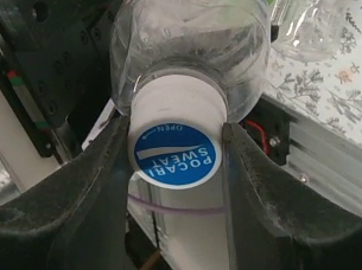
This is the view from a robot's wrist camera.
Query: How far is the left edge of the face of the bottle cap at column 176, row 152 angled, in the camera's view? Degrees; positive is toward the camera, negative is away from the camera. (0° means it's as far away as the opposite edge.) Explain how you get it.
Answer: Normal (right, down, forward): (-0.04, 0.55, -0.83)
Result: -4
